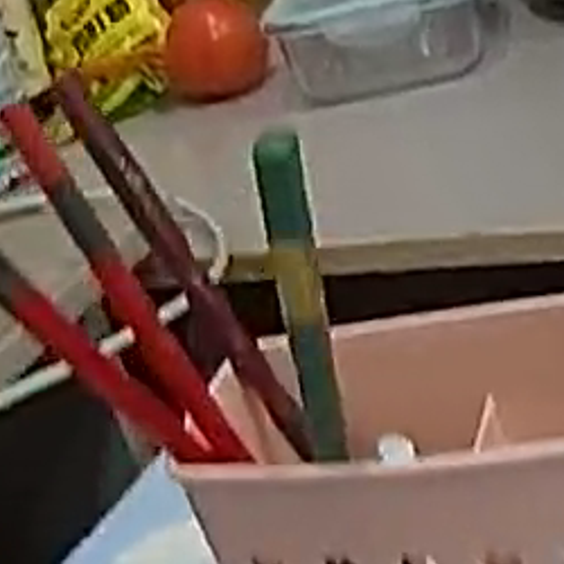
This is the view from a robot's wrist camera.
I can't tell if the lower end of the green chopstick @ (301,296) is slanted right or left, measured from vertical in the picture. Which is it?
Right.
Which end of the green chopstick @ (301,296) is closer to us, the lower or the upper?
The upper end.
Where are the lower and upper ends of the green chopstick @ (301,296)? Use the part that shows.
(334,463) and (272,129)
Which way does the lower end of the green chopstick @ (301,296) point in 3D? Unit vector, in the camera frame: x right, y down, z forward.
x=0.15, y=0.71, z=0.68
